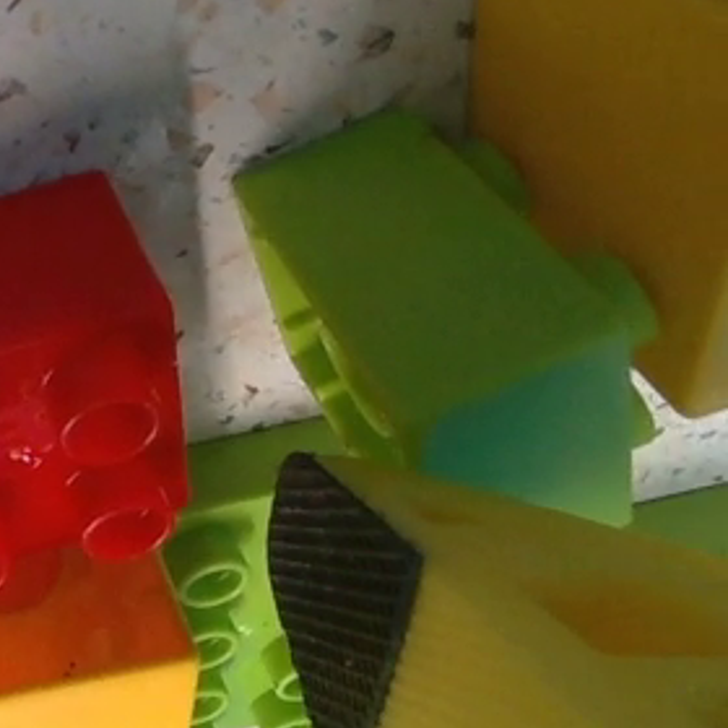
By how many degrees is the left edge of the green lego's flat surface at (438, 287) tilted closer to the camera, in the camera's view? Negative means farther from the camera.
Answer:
7
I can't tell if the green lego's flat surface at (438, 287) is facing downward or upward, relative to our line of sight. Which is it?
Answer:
up
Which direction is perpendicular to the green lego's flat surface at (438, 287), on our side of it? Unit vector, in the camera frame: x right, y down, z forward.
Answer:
(0.06, -0.45, -0.89)
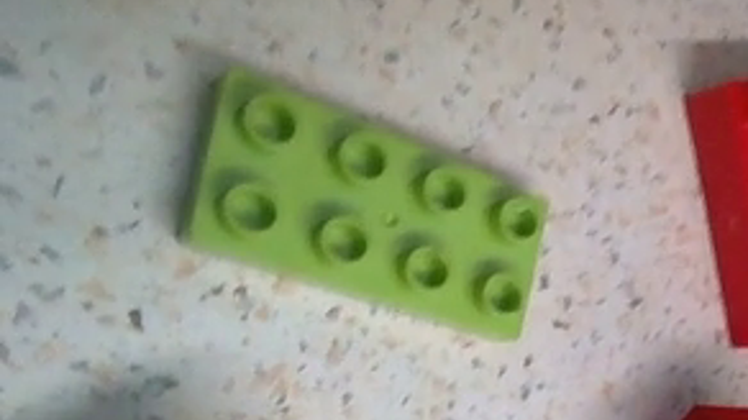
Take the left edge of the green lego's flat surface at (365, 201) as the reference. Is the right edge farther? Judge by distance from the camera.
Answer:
yes
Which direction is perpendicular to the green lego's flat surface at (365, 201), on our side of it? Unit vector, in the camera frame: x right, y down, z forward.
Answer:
(0.31, -0.14, -0.94)
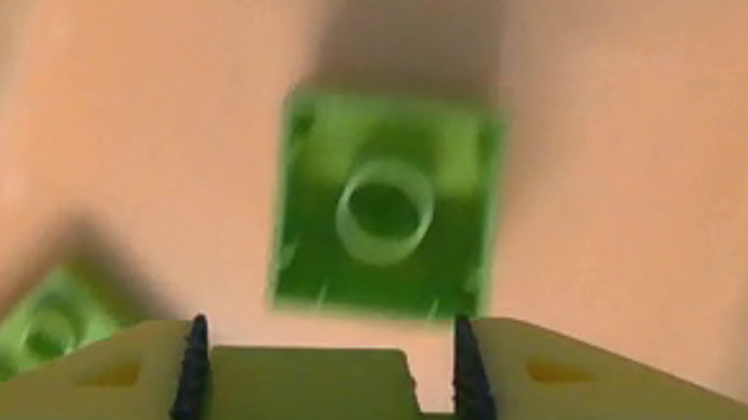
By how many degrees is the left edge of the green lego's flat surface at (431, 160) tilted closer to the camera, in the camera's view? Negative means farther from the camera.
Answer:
0
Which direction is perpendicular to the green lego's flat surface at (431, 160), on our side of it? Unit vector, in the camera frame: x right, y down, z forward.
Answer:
(-0.05, 0.24, -0.97)
